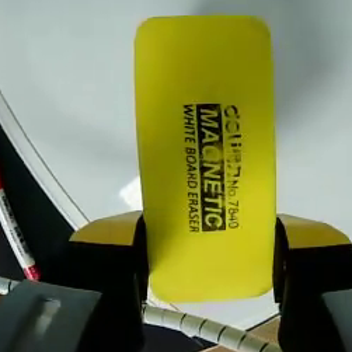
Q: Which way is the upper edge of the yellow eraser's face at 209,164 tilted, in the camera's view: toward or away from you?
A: Toward.
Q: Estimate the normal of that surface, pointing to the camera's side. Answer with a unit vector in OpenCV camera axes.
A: x=-0.06, y=0.19, z=-0.98
